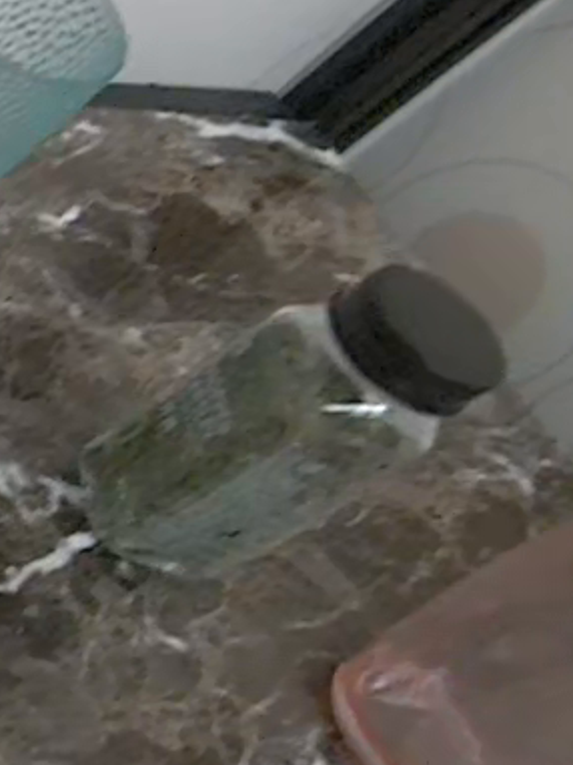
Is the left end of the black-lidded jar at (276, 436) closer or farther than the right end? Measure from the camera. Farther
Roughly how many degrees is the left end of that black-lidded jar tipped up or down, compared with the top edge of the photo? 35° down
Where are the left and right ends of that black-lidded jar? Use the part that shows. (106, 555) and (470, 300)
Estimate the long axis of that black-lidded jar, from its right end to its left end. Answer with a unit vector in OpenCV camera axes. (-0.68, 0.60, 0.43)
